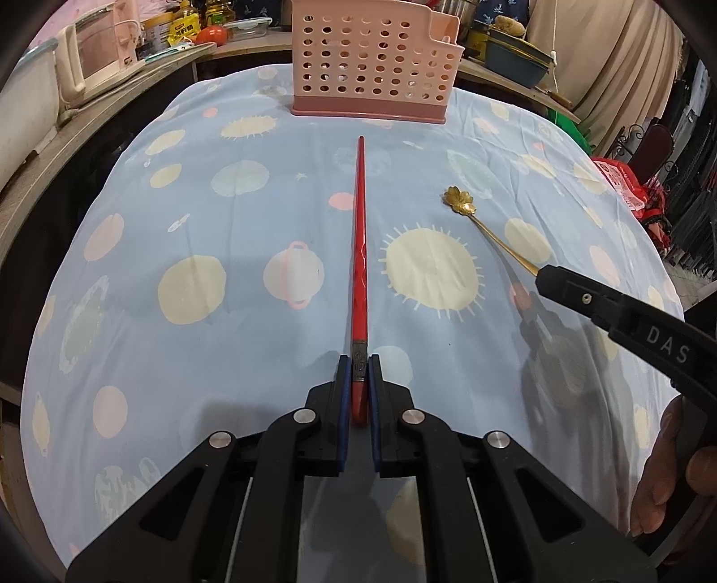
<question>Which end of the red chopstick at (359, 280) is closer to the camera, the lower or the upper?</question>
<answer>Lower</answer>
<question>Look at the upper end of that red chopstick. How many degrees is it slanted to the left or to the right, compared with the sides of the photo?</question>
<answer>0 degrees</answer>
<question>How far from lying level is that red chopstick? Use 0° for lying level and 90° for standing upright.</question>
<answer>1 degree</answer>
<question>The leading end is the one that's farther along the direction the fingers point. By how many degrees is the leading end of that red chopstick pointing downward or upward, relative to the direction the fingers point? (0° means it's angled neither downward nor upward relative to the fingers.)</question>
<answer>Up by 43 degrees</answer>
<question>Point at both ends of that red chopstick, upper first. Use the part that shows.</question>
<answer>(360, 136) and (359, 425)</answer>
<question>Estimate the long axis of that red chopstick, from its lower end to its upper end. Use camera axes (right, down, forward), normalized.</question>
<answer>(0.01, -0.85, 0.53)</answer>
